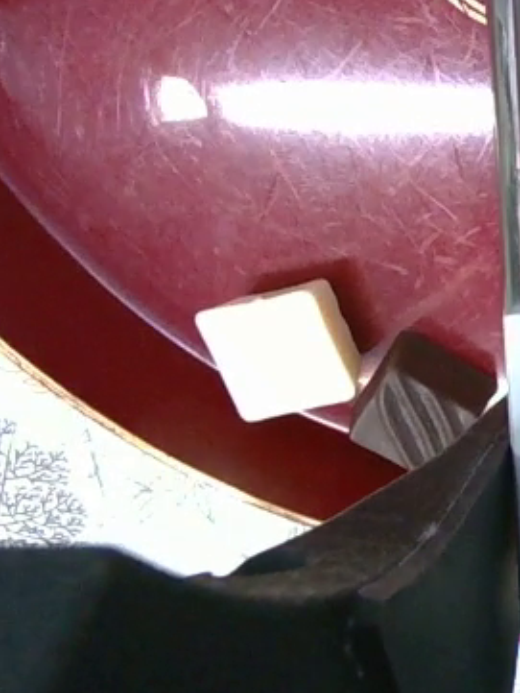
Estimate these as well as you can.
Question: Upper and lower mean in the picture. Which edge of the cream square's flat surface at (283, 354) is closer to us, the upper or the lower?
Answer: upper

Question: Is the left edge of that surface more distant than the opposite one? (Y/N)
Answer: Y

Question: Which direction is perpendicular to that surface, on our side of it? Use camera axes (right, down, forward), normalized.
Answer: (-0.34, 0.39, -0.85)

